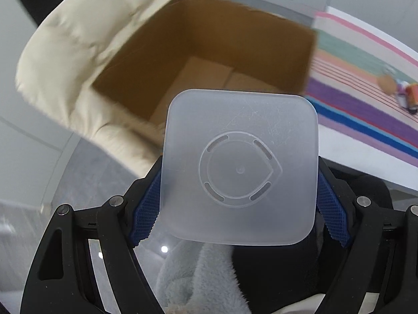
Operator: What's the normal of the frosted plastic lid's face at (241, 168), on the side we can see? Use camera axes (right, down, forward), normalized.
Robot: (-0.16, -0.01, -0.99)
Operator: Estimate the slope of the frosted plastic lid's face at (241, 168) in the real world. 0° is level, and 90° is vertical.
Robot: 10 degrees
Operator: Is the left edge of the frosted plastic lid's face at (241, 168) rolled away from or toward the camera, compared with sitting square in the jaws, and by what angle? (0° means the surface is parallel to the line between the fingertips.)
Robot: away by 2 degrees
